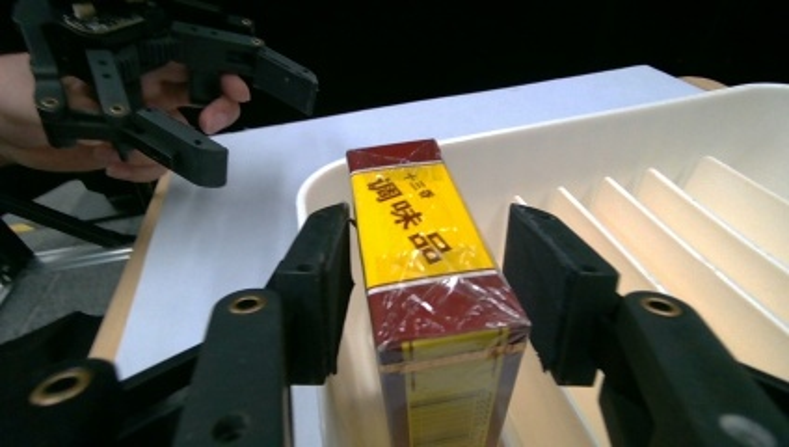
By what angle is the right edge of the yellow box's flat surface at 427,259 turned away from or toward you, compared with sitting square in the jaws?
2 deg toward
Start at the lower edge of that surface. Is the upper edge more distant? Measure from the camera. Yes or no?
yes
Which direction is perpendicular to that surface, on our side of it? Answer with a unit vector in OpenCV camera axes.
x=-0.02, y=-0.72, z=-0.69
